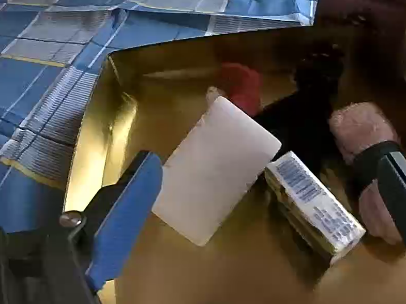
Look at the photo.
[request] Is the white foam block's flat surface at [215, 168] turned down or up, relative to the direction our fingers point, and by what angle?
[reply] Up by 32°
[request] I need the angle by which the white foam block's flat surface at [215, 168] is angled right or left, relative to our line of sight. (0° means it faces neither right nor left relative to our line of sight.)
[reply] 0°
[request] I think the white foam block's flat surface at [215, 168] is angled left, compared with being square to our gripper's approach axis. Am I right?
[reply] No
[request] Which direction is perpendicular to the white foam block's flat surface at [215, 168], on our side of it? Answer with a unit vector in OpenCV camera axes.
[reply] (-0.03, -0.02, -1.00)
